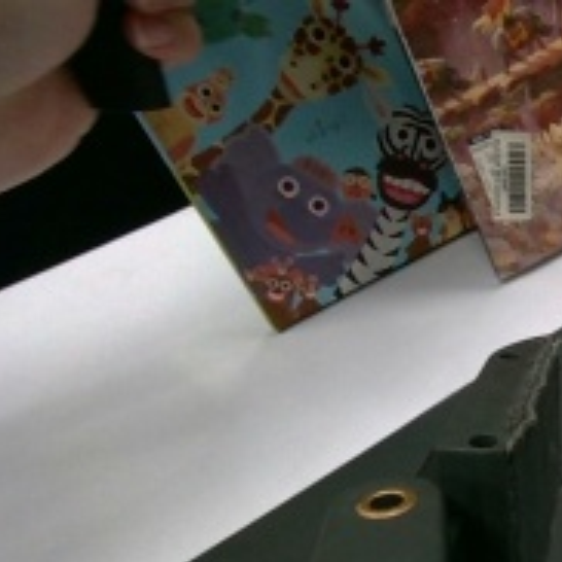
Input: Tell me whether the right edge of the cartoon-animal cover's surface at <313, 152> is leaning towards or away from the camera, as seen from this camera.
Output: away from the camera
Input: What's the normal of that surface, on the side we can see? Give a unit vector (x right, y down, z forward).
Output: [0.25, 0.22, -0.94]
